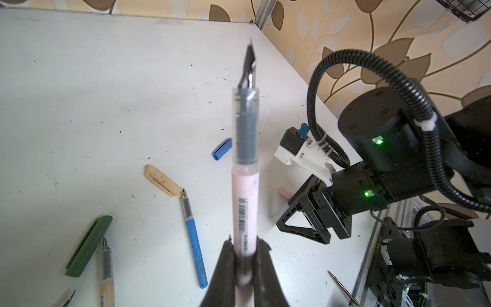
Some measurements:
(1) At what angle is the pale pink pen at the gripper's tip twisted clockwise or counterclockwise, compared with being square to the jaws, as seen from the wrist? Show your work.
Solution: Ends: upper (246, 44); lower (243, 306)
Axis, lower to upper (right, down, forward): (0.01, -0.96, -0.28)
Fingers: (-0.01, -0.45, 0.89)
Result: 1° CW
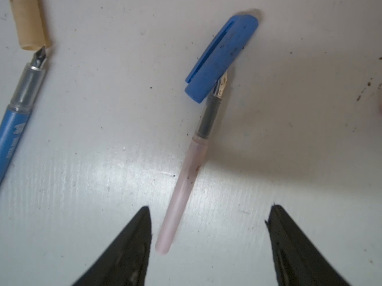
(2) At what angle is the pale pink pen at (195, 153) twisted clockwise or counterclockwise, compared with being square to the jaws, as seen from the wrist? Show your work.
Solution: Ends: upper (224, 71); lower (160, 253)
Axis, lower to upper (right, down, forward): (0.32, -0.87, -0.38)
Fingers: (0.07, -0.60, 0.80)
Result: 21° CW
